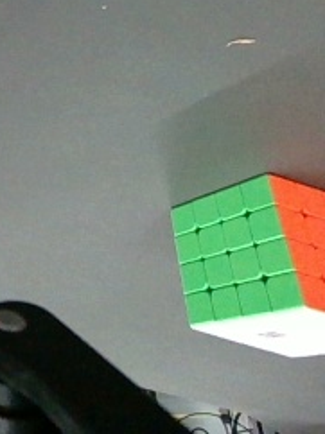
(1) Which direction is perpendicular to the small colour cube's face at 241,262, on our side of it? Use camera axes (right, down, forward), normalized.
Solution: x=-0.72, y=-0.18, z=-0.67
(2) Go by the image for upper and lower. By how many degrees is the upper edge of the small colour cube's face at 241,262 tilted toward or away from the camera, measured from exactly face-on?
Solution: away by 12°
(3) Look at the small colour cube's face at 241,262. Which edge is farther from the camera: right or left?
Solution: left
